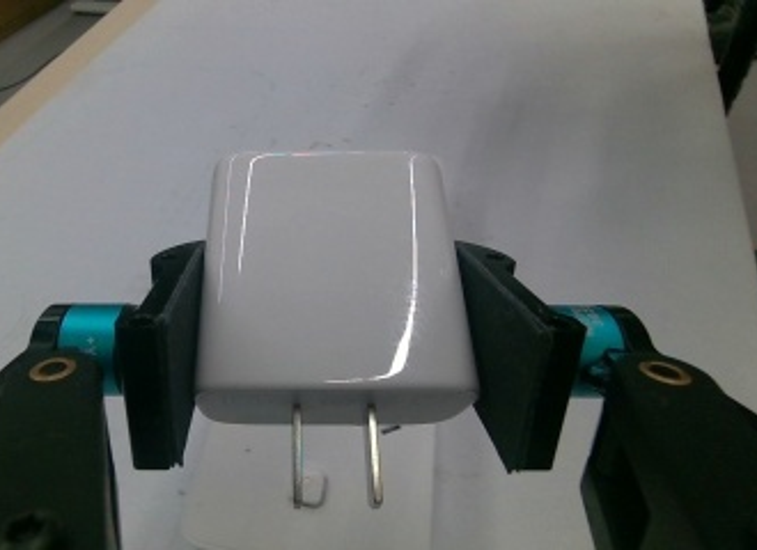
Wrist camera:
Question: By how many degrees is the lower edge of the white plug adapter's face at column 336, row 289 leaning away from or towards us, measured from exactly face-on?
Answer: 27° towards

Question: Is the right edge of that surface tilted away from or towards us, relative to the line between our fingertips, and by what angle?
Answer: 2° towards

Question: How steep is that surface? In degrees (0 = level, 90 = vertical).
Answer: 12°

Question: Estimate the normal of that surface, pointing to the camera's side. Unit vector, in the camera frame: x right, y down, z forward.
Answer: (0.14, -0.48, -0.87)

